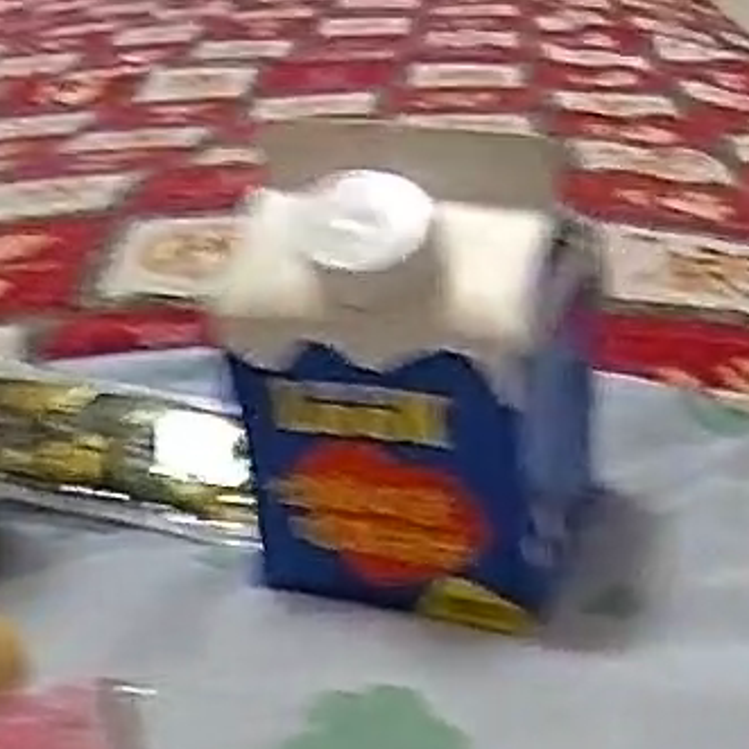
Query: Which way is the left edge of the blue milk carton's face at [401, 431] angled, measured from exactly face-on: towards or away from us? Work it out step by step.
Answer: Normal (right, down, forward): x=-0.33, y=0.42, z=-0.84
Result: Away
